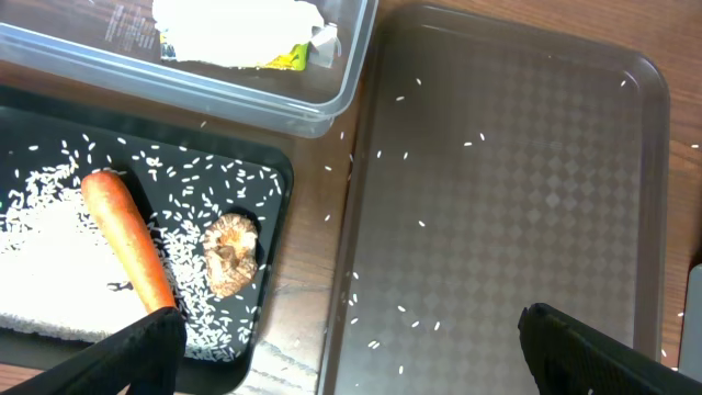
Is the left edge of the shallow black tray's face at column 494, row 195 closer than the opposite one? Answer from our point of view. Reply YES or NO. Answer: YES
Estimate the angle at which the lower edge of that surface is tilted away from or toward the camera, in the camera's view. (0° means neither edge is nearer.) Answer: Toward the camera by 7 degrees.
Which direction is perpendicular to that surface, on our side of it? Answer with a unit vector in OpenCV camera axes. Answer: [0.10, -0.11, -0.99]
